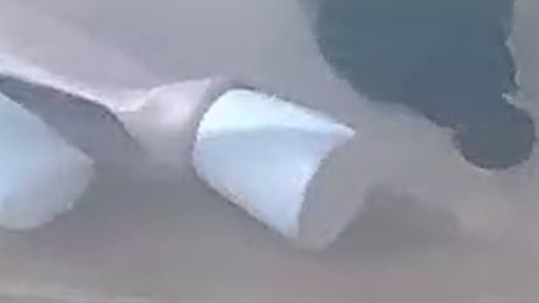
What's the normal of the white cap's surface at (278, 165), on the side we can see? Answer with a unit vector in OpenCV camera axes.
[-0.08, 0.56, -0.83]
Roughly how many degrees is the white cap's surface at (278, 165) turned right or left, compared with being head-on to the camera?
5 degrees left.
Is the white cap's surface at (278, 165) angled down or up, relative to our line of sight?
Down.
